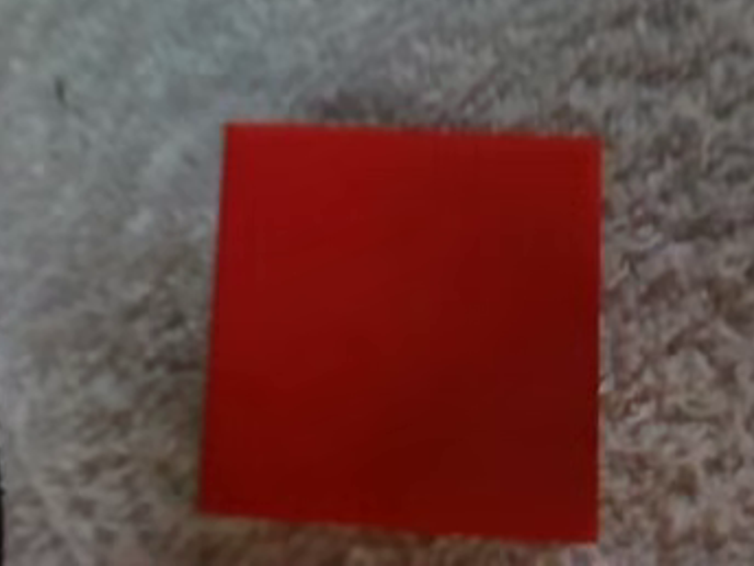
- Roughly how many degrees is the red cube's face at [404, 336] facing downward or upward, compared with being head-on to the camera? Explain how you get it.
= Normal (right, down, forward): (-0.07, -0.05, -1.00)
Result: 0 deg
